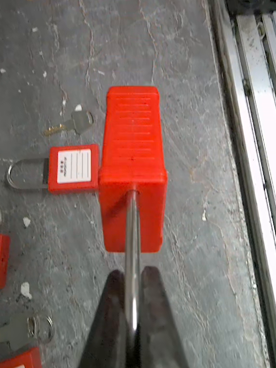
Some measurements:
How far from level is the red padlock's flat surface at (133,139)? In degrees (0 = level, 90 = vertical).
29 degrees
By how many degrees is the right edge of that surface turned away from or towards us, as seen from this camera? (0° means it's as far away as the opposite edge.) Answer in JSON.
{"direction": "none", "degrees": 0}
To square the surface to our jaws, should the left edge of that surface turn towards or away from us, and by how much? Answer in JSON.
{"turn": "none", "degrees": 0}
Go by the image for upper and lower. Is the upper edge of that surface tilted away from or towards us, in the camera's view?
away
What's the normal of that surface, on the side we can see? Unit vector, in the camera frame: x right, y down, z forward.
(0.00, -0.66, -0.75)
